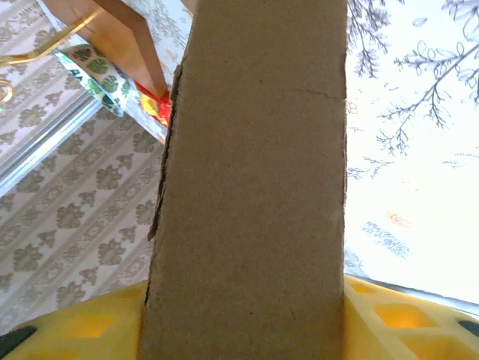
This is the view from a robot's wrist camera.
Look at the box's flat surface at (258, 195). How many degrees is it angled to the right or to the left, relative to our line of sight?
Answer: to the right by 6°
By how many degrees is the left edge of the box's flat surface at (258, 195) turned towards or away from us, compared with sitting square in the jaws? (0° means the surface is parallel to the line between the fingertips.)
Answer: towards us by 2°
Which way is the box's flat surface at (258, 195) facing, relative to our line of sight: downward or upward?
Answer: upward
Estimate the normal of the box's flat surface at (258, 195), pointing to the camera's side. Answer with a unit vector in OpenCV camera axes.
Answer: (0.03, -0.20, -0.98)
